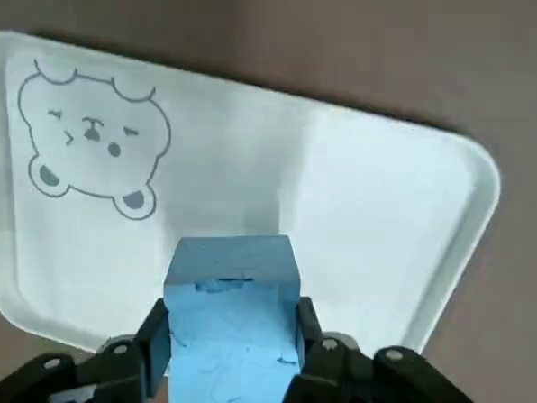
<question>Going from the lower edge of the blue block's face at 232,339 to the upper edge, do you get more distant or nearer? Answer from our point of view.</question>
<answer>nearer</answer>
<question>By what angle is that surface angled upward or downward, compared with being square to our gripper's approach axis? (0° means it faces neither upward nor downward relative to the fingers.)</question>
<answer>1 deg up</answer>
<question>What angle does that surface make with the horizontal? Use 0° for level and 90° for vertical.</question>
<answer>17 deg</answer>
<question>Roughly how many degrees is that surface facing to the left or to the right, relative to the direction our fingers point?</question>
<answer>2 deg right</answer>
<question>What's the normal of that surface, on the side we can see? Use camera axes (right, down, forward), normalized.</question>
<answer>x=0.06, y=0.14, z=-0.99</answer>
